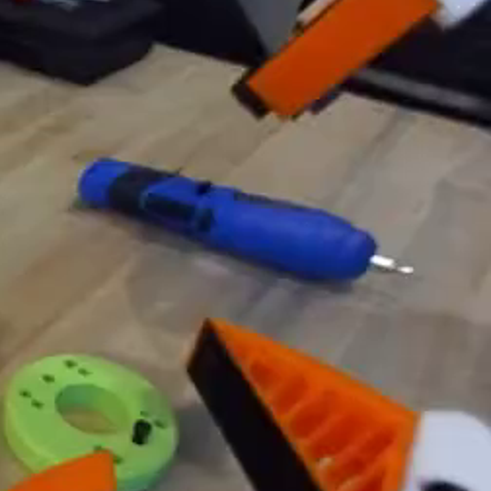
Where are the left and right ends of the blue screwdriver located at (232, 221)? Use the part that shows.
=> (82, 175) and (410, 275)
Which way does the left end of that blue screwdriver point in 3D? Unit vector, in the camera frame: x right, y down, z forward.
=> x=-0.93, y=-0.36, z=0.08
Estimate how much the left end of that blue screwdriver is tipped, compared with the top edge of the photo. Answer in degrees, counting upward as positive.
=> 17
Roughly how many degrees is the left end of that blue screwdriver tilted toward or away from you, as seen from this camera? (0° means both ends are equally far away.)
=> Away from me by 6 degrees.
